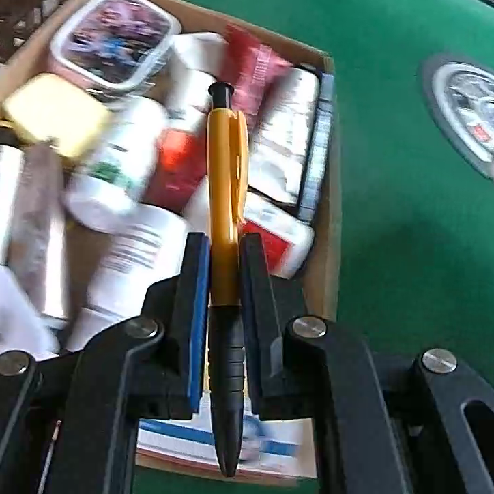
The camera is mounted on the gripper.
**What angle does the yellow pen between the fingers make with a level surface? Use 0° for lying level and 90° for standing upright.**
10°

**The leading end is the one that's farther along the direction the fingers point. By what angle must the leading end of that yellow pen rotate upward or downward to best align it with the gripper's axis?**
turn it down by 43°

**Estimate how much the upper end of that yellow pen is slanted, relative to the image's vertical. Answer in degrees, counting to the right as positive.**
0

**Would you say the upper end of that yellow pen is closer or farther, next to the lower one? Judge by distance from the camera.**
farther

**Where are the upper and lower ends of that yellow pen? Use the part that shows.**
(227,81) and (225,475)

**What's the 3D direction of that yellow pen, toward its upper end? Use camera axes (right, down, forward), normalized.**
x=-0.02, y=-0.96, z=0.29

